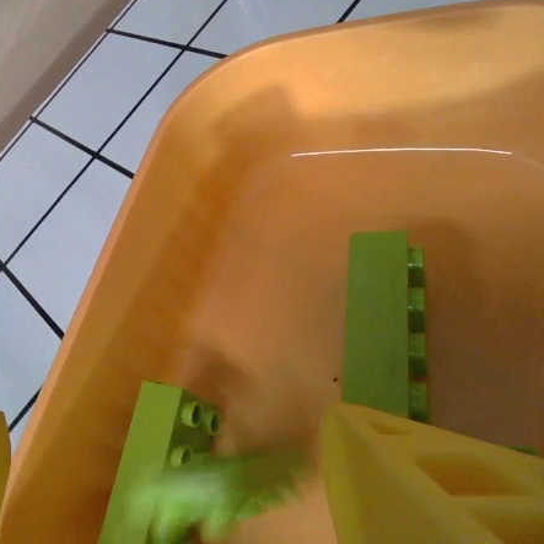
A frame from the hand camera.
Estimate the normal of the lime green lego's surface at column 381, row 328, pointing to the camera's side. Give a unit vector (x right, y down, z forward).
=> (-0.31, -0.44, -0.84)
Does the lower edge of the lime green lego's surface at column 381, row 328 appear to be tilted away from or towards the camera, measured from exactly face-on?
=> Towards
